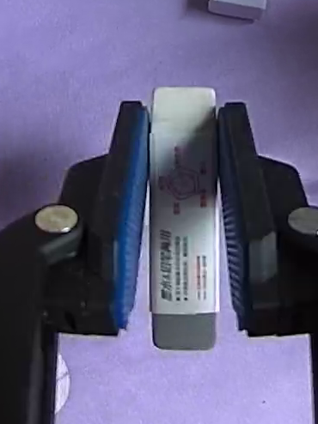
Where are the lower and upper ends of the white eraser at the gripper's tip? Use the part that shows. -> (181, 349) and (185, 87)
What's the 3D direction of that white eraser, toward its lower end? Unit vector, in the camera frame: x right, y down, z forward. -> (-0.02, 1.00, 0.09)
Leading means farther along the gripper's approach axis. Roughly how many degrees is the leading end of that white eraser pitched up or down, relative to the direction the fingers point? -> Up by 55°.
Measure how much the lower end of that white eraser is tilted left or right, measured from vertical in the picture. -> Left by 1°.
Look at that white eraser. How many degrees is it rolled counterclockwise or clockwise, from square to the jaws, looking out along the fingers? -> Clockwise by 1°.
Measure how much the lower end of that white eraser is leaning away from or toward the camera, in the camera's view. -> Away by 6°.
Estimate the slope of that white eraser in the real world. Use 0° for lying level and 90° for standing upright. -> 8°.
